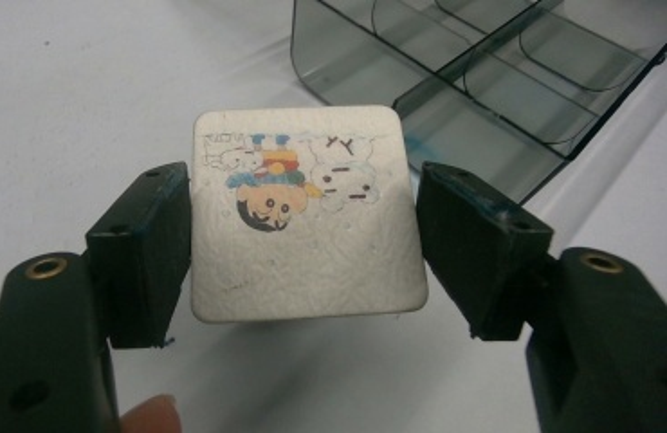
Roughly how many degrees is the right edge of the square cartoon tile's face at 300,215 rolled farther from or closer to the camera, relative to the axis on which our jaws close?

Farther by 1 deg

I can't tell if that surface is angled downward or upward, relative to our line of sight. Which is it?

Up

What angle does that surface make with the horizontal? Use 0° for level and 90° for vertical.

12 deg

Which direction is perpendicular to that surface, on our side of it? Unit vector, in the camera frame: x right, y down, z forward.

[0.12, -0.36, -0.93]

